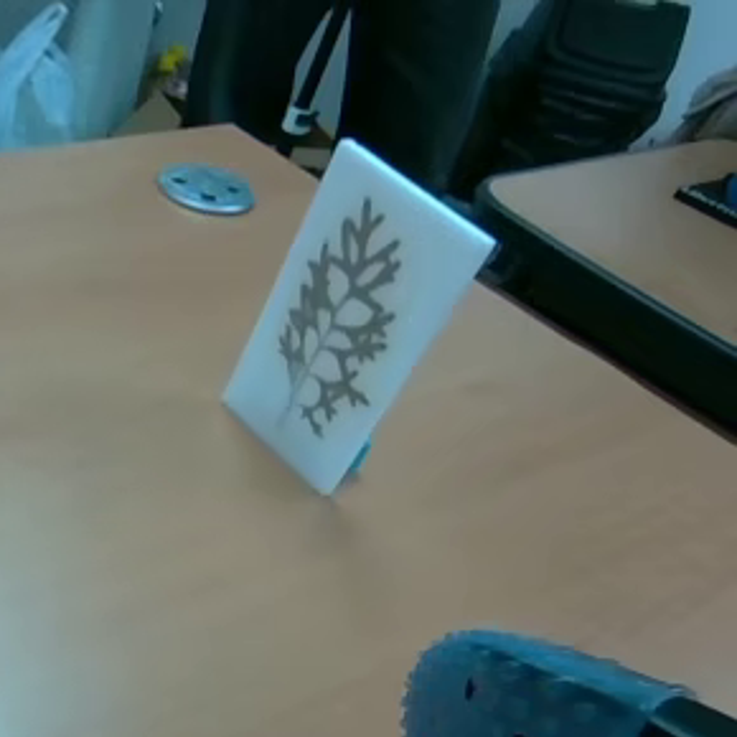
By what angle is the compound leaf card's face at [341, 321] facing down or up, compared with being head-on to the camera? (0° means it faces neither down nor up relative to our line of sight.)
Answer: 4 degrees down
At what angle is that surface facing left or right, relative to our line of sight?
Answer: 42 degrees left
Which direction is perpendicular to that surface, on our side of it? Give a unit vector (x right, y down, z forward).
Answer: x=-0.64, y=0.07, z=-0.76
